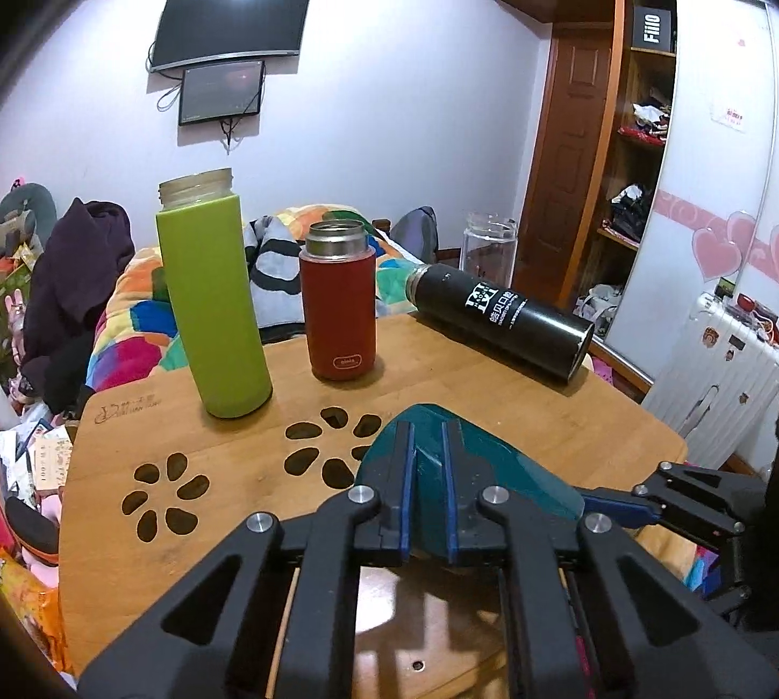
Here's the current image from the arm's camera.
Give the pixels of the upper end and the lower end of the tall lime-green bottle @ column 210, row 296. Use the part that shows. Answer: column 196, row 174 and column 243, row 415
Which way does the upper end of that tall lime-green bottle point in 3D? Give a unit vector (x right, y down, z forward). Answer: (0.00, -0.85, -0.52)
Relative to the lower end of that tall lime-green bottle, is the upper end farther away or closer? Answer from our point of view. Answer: closer
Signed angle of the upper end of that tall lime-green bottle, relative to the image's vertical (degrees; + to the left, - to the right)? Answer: 11
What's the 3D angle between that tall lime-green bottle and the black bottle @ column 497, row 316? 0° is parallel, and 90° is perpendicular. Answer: 87°
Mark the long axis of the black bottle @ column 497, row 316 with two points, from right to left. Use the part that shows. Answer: column 583, row 358 and column 408, row 276
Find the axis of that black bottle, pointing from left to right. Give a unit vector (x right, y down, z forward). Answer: (0.68, 0.43, -0.59)
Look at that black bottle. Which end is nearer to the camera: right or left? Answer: right
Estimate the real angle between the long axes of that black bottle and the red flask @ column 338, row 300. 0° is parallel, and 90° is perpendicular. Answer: 84°
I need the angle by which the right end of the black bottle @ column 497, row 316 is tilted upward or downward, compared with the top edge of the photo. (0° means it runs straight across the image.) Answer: down by 25°
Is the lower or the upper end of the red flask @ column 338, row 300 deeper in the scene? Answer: lower
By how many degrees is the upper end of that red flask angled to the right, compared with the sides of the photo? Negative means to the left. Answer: -5
